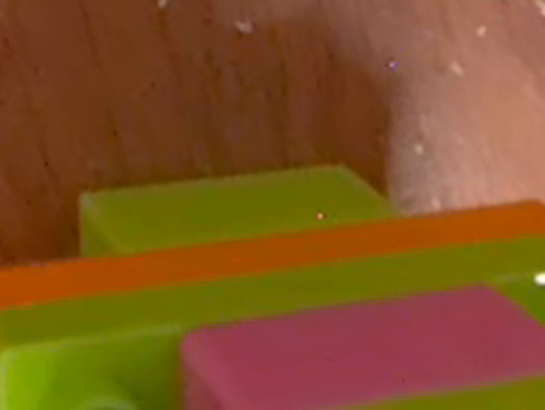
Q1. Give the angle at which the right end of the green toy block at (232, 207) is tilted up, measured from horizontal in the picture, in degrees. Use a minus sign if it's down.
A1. 7

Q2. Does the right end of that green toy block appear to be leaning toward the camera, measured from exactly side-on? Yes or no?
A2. no

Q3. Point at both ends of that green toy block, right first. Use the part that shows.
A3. (386, 187) and (77, 228)

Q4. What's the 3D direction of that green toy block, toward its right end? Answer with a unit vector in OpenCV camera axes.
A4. (0.94, -0.11, 0.31)

